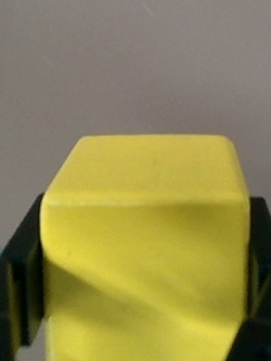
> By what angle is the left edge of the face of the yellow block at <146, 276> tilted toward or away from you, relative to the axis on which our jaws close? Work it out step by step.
Normal (right, down, forward): x=-0.07, y=0.33, z=-0.94
Line between the fingertips: x=1.00, y=0.00, z=-0.10
Result: Toward by 1°
